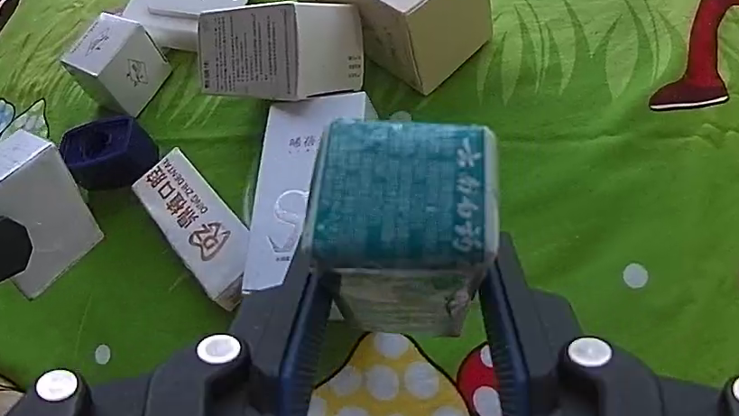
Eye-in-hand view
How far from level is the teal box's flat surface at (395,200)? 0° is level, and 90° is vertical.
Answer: 12°
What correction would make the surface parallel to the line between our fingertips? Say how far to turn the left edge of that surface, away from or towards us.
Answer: turn it 5° towards us
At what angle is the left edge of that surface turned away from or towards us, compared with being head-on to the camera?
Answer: 6° away
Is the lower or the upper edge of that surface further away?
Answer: upper
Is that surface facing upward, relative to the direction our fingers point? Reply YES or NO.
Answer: YES
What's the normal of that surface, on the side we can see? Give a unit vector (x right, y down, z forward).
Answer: x=-0.15, y=-0.28, z=-0.95
